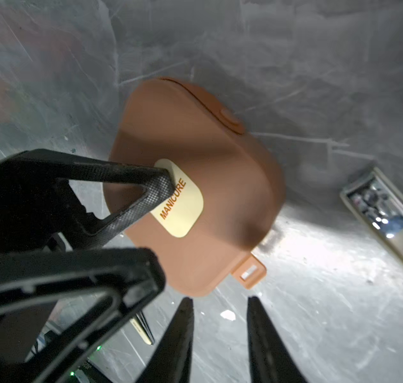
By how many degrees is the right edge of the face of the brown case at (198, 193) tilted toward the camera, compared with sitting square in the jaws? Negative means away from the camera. 22
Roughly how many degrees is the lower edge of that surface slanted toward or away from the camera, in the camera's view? away by 18 degrees
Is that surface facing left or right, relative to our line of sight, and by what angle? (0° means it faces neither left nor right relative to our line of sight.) left by 26 degrees
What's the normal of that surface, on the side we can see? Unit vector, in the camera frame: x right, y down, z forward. [-0.41, 0.27, -0.87]
